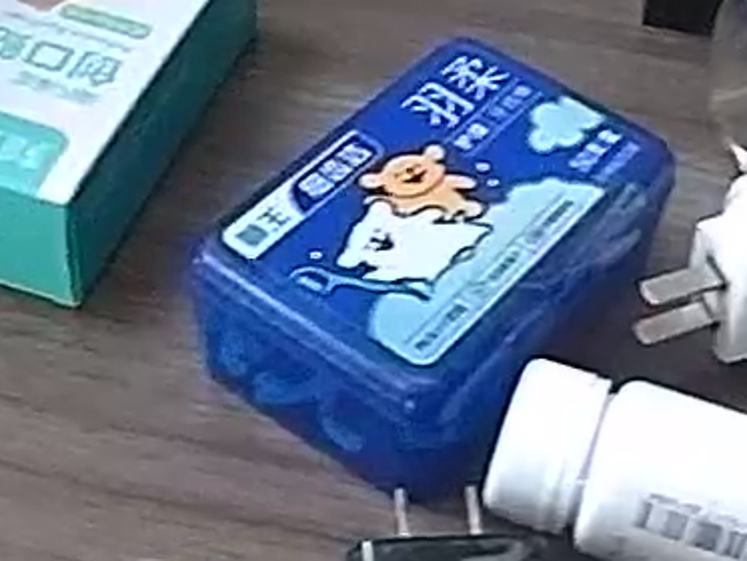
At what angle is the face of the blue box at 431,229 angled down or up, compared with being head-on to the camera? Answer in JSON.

{"direction": "up", "degrees": 44}

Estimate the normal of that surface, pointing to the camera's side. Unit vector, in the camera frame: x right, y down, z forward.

[0.06, -0.66, -0.74]

